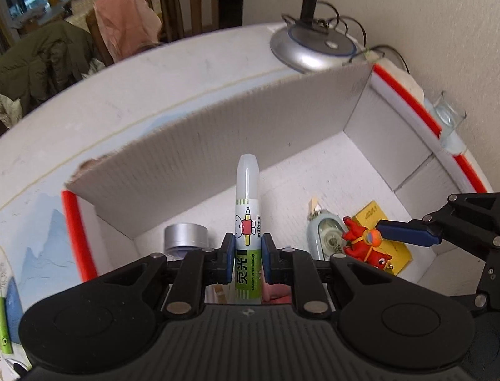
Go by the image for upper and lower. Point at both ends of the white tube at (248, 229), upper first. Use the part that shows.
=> (246, 154) and (250, 304)
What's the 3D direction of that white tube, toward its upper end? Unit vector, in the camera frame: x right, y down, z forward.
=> (-0.03, -0.94, 0.33)
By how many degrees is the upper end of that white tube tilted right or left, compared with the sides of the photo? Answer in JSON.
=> {"direction": "left", "degrees": 1}
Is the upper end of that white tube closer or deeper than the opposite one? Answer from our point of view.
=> deeper
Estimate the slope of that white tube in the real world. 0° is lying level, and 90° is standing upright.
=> 7°
